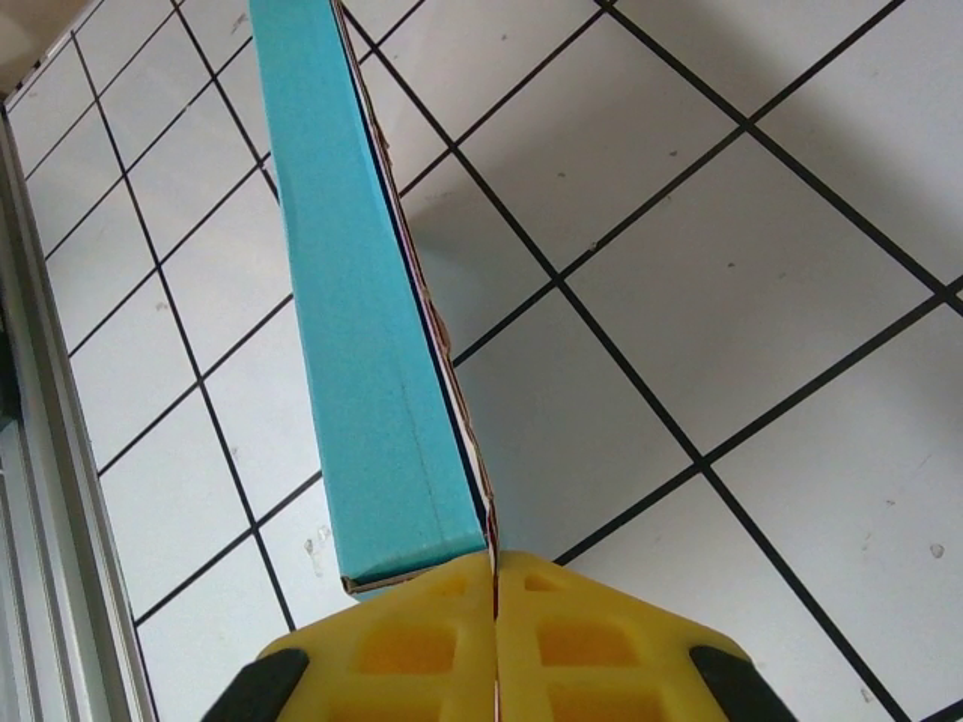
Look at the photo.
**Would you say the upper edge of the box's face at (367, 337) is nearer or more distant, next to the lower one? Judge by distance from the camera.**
More distant

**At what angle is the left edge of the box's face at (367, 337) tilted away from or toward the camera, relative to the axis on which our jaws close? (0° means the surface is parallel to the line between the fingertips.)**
15° away from the camera

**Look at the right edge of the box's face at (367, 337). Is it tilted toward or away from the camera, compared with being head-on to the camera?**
Toward the camera

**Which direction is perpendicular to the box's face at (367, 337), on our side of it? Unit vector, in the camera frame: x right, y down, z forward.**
(-0.28, -0.37, -0.89)

